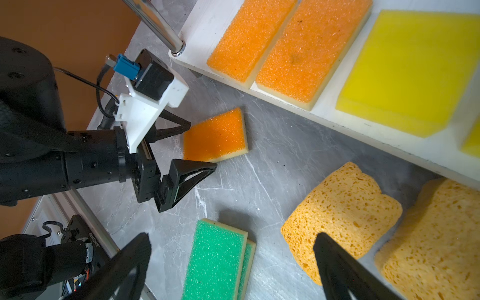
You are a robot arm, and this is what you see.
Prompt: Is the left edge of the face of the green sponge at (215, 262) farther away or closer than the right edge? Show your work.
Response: Normal (right, down, forward): [-0.34, -0.24, -0.91]
Result: farther away

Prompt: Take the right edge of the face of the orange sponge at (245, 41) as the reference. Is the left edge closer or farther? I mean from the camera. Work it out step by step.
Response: Normal (right, down, forward): [-0.37, -0.21, -0.91]
Result: farther

